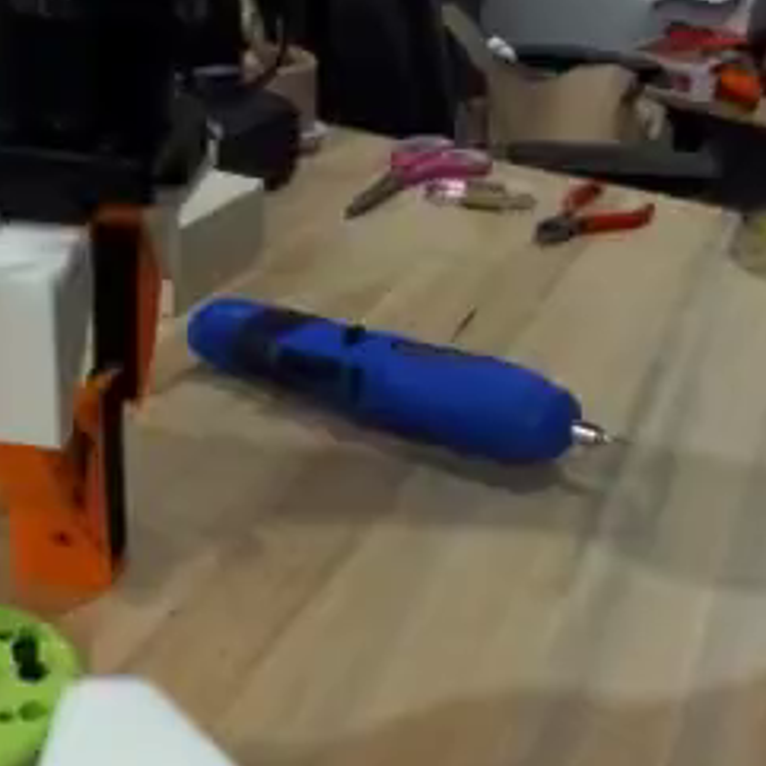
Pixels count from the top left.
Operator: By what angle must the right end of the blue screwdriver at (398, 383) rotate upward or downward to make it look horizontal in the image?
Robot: Turn it up by 16 deg
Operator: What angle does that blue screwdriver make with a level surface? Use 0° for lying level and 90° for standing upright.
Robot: 2 deg
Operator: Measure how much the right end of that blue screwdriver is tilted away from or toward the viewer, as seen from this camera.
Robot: Toward by 22 deg
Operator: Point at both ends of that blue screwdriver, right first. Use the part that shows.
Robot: (607, 444) and (190, 321)
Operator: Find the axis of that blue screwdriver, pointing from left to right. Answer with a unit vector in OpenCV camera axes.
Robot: (0.89, 0.26, -0.38)
